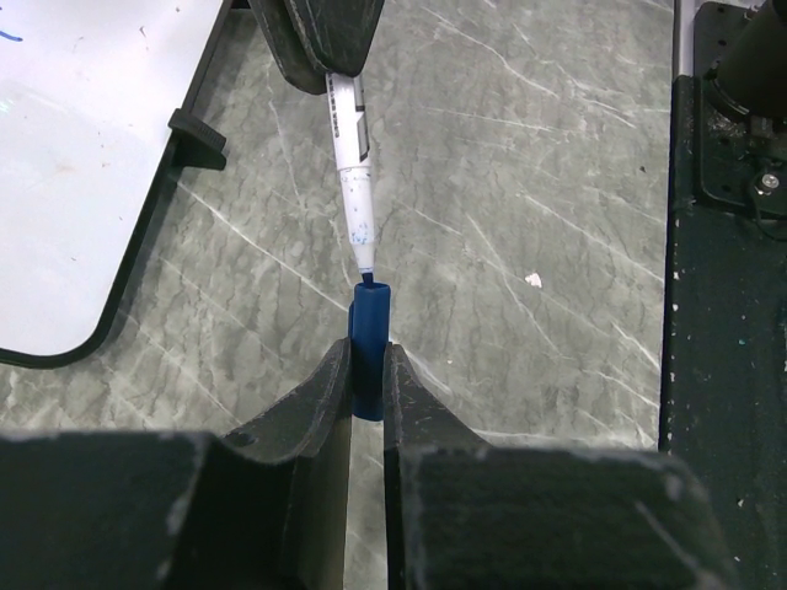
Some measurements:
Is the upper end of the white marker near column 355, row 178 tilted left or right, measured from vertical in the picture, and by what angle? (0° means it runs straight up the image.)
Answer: left by 7 degrees
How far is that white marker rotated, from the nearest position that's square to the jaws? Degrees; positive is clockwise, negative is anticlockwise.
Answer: -8
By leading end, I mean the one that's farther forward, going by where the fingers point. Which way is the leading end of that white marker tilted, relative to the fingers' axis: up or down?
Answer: up
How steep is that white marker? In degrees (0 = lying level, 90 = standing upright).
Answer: 39 degrees
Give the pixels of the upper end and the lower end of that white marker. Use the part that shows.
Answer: column 342, row 72 and column 366, row 274
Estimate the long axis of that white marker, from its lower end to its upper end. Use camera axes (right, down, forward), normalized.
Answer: (-0.11, -0.97, -0.22)
